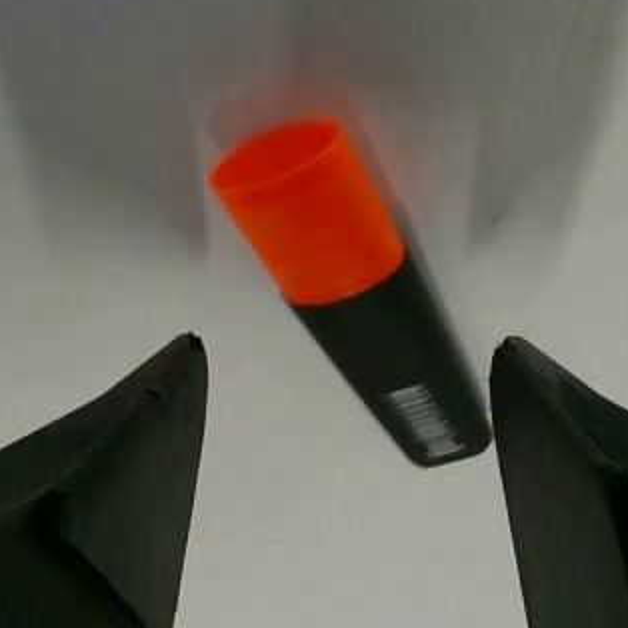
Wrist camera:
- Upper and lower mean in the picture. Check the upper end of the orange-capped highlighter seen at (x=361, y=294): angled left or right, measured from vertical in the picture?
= left
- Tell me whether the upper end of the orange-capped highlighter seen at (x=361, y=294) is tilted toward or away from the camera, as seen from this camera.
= toward
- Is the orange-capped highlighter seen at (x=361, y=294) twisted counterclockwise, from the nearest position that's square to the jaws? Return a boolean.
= true
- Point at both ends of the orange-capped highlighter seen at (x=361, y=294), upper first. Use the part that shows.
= (x=259, y=131) and (x=466, y=460)
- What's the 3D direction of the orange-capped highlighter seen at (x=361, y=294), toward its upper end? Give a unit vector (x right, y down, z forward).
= (-0.43, -0.60, -0.67)
